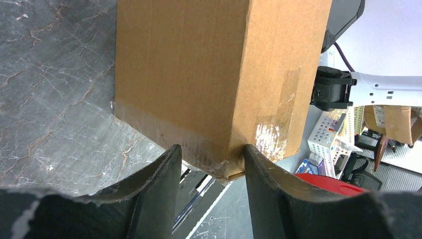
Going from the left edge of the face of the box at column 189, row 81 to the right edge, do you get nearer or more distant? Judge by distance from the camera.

Nearer.

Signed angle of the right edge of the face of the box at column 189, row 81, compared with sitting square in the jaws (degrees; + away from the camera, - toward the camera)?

-46

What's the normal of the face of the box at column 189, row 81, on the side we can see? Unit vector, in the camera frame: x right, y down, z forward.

(-0.72, 0.08, -0.68)

